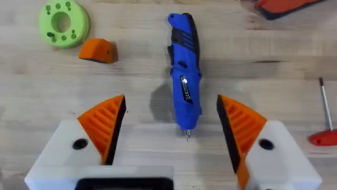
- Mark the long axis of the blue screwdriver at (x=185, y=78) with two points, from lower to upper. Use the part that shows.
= (x=187, y=140) and (x=183, y=12)
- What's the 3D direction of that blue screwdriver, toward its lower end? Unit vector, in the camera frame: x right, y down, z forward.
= [0.03, 1.00, 0.05]
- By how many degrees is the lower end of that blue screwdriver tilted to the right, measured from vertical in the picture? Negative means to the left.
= 2
